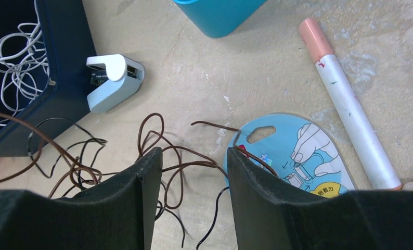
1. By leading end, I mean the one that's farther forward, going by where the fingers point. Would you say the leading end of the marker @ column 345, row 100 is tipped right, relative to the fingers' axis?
No.
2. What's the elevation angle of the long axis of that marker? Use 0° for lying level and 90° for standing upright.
1 deg.
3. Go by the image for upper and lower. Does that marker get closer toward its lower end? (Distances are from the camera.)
Yes.
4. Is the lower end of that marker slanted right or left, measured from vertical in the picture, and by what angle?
27 deg right.
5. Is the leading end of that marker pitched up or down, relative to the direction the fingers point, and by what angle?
24 deg up.
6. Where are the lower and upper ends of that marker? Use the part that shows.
column 390, row 190 and column 304, row 20
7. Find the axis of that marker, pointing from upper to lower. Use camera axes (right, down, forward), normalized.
x=0.30, y=0.92, z=-0.25
